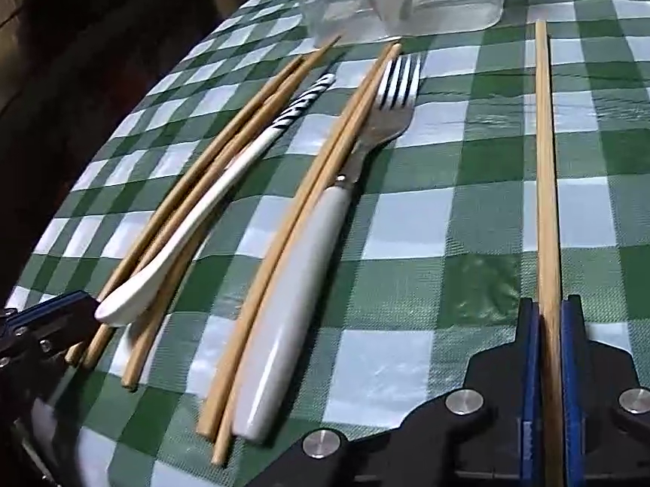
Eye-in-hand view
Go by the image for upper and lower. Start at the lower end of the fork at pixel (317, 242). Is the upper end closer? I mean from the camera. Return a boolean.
False

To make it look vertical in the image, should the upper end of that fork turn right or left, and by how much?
Turn it 25 degrees left.

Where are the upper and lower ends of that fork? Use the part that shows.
(419, 56) and (241, 437)

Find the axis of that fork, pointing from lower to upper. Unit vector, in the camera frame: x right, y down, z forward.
(0.36, -0.74, 0.57)

